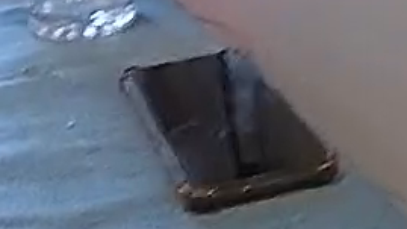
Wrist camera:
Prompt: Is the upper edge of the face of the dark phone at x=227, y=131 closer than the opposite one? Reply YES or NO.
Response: NO

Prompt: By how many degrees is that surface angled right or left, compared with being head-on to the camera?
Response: Left by 7 deg.

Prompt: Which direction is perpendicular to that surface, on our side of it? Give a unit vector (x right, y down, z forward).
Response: (-0.07, -0.89, -0.45)

